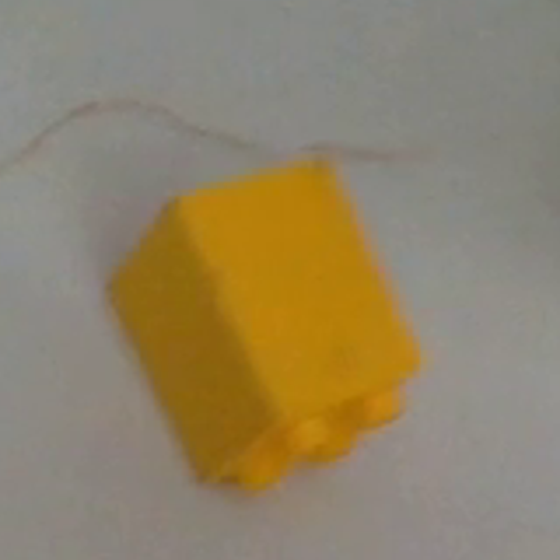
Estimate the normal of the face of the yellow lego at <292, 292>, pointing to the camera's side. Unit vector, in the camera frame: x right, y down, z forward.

x=0.44, y=-0.44, z=-0.78

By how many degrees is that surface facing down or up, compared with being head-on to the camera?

29 degrees up

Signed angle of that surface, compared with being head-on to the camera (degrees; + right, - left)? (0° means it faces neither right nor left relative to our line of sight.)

30

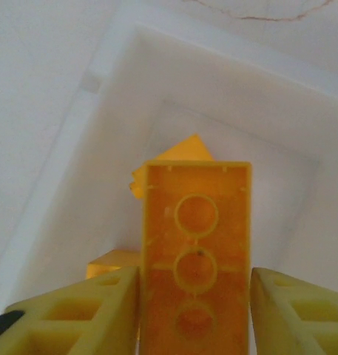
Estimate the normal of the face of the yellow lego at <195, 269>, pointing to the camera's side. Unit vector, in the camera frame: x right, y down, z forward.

x=-0.06, y=-0.06, z=-1.00

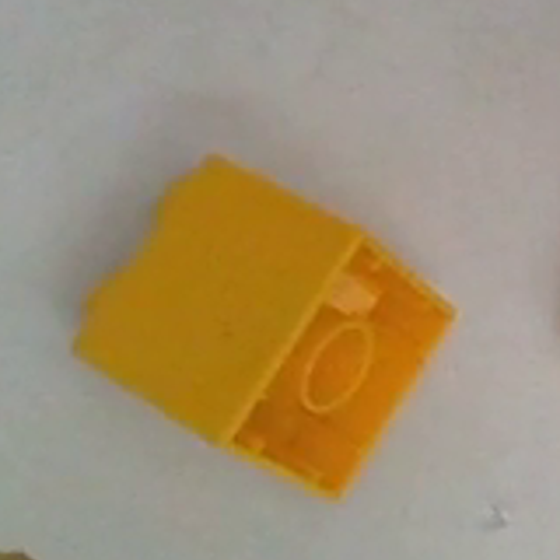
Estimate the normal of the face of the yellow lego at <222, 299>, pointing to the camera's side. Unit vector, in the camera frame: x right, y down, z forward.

x=-0.51, y=-0.36, z=-0.78

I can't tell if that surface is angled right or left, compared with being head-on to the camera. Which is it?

Left

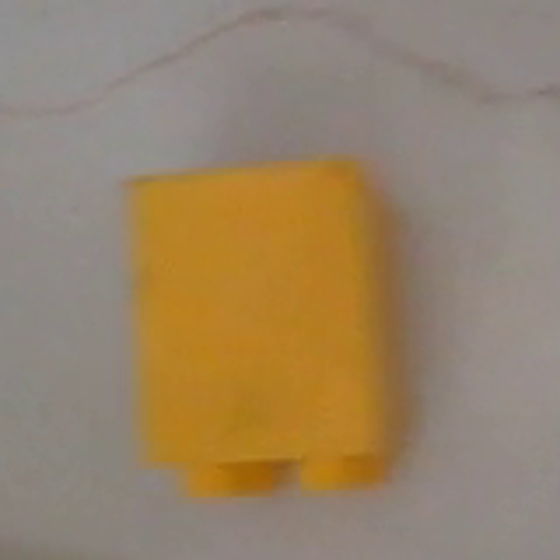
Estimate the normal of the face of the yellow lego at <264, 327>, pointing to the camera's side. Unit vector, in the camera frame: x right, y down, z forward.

x=-0.23, y=-0.13, z=-0.97

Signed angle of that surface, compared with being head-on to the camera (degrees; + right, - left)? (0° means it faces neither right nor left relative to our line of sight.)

-14

